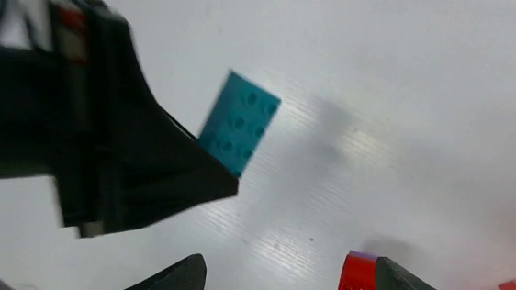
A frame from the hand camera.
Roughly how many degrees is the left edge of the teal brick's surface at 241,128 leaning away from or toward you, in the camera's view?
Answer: Toward by 7°.
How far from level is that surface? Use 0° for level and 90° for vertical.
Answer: 34°.
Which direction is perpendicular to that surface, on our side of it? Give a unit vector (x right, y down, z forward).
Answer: [0.17, 0.12, -0.98]
